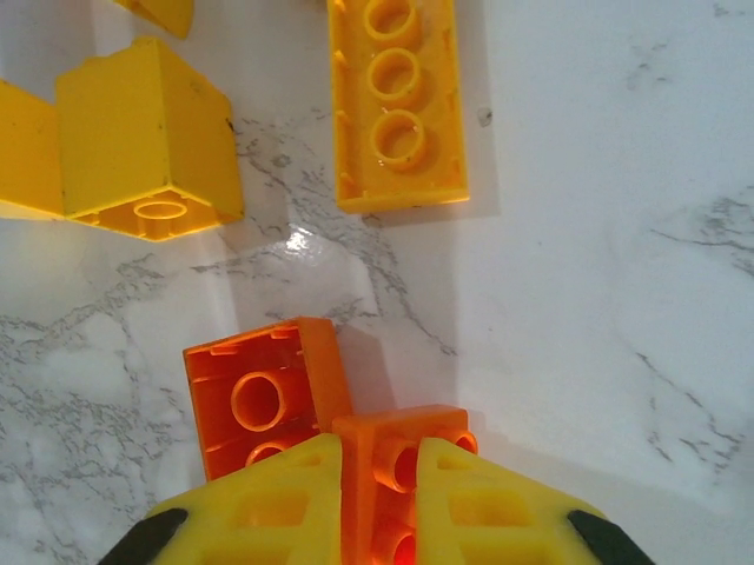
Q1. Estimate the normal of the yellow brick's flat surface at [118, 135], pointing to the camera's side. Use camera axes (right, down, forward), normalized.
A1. (-0.27, -0.11, -0.96)

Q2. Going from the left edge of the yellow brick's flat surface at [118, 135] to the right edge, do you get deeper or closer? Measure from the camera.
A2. Closer.

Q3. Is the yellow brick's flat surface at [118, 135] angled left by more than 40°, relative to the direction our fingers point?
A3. No.

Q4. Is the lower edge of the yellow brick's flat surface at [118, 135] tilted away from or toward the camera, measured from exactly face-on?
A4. Toward.

